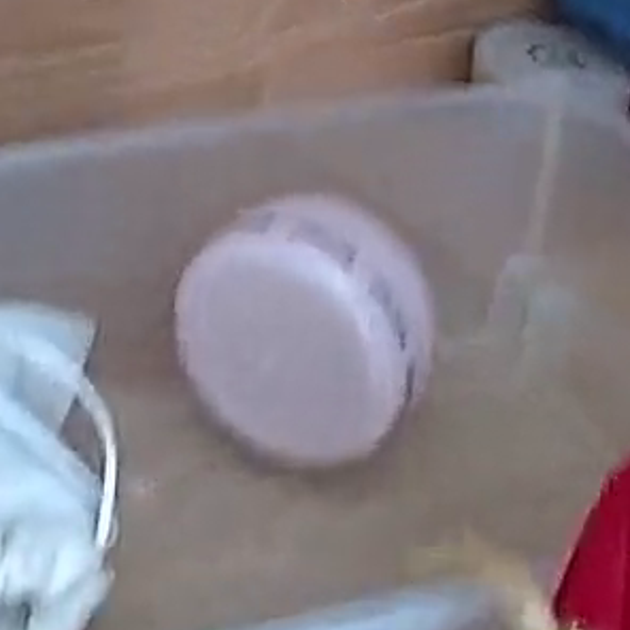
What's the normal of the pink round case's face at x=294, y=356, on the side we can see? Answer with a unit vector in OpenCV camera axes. (-0.37, 0.46, -0.81)
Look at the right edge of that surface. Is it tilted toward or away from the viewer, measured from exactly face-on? Toward.
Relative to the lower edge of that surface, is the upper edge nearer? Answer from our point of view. Yes.
